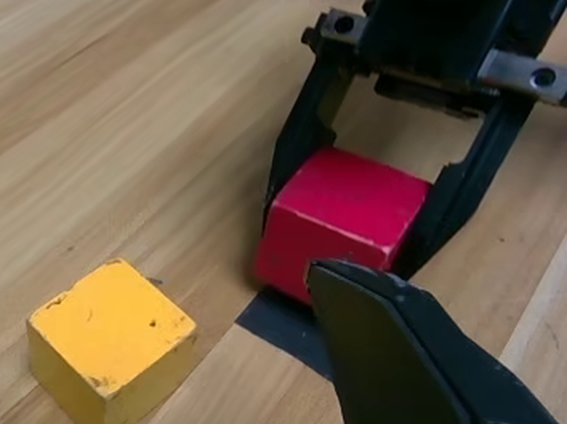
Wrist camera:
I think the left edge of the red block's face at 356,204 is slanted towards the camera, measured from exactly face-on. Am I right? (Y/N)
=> Y
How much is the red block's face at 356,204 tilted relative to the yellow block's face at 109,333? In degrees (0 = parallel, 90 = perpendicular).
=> 5 degrees
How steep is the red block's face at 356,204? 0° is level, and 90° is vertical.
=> 6 degrees
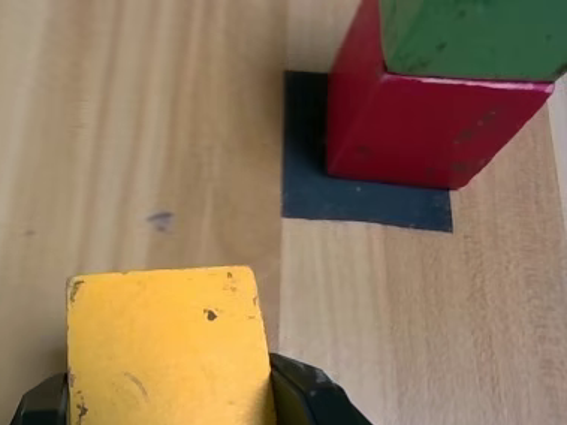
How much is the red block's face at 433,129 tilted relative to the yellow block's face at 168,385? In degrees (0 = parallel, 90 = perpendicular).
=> 84 degrees
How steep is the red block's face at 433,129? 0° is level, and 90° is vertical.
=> 86 degrees
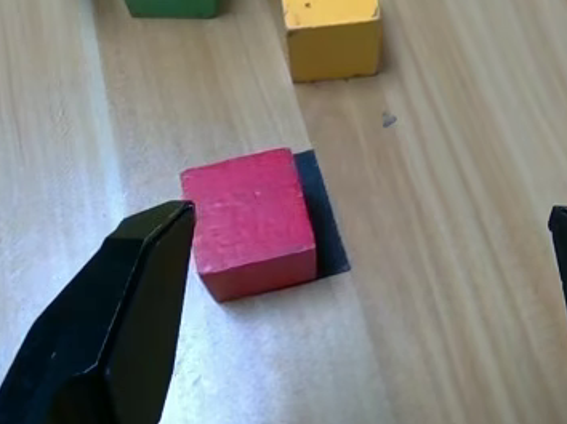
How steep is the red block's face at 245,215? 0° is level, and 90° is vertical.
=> 4 degrees
